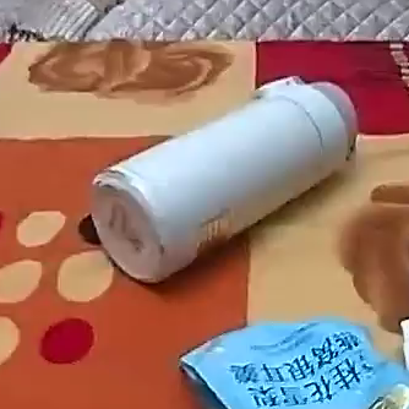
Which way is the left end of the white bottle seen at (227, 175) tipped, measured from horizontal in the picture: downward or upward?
down
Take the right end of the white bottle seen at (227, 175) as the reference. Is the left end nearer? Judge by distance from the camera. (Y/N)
Y
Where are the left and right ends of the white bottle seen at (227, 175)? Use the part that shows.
(103, 249) and (350, 101)
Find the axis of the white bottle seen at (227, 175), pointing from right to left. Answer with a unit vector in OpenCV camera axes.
[-0.70, 0.44, -0.56]
